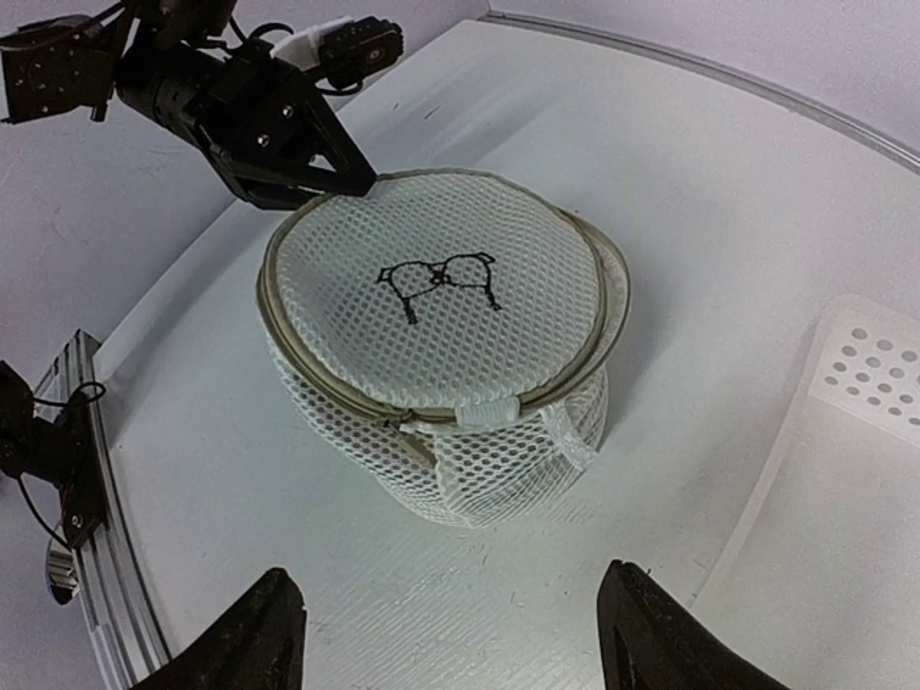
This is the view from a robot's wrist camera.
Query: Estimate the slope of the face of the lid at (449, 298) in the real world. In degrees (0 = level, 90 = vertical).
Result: 22 degrees
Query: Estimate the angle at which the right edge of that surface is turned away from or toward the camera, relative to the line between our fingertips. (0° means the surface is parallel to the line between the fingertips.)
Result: Away by 1 degree
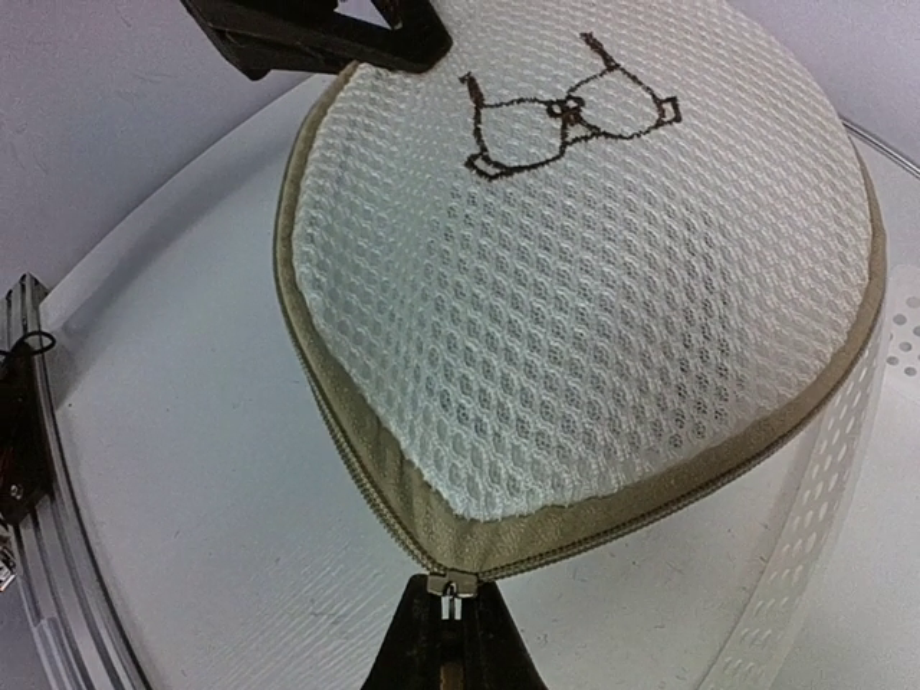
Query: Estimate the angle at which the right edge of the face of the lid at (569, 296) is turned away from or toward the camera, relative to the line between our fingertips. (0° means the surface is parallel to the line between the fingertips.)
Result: Toward by 11 degrees
